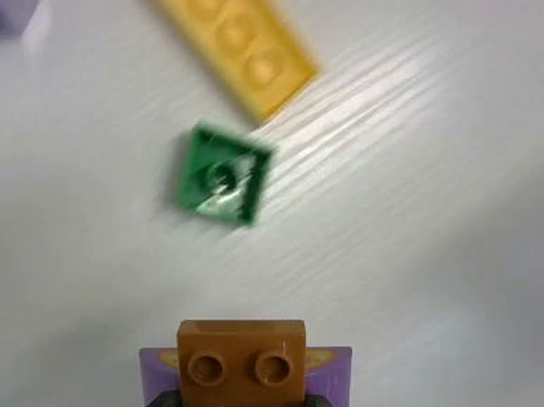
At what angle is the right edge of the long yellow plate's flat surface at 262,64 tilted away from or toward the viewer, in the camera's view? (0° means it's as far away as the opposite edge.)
away by 13 deg
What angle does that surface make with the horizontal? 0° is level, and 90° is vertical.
2 deg
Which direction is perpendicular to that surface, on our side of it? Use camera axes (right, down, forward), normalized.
(0.23, 0.01, -0.97)
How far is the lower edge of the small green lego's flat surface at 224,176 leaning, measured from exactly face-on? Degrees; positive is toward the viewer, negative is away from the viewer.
-6
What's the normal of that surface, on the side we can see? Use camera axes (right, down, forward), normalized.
(0.16, 0.14, -0.98)
